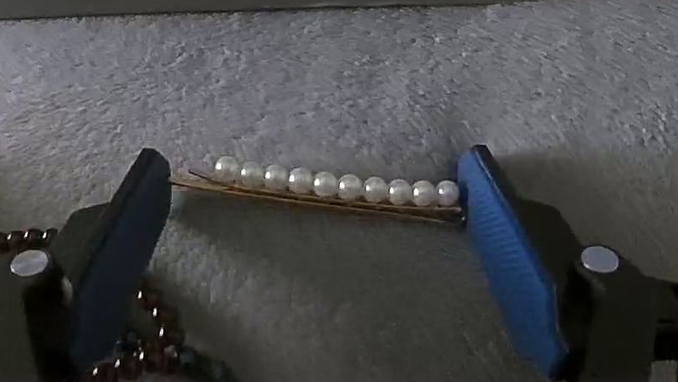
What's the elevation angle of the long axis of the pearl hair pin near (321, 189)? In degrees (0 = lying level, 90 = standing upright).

0°

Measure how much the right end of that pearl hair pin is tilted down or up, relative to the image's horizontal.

down by 8°

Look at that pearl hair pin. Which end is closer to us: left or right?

right

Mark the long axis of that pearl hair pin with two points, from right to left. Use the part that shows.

(466, 206) and (177, 163)

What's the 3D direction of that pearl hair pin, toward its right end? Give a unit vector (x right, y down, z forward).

[0.98, 0.14, -0.14]

